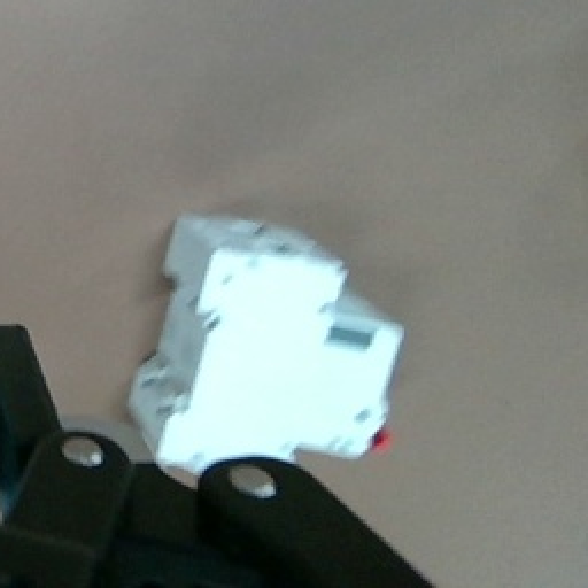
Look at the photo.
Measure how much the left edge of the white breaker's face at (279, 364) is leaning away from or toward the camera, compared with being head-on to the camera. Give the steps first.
Normal (right, down, forward): (0.40, 0.35, -0.85)
Result: toward by 25 degrees

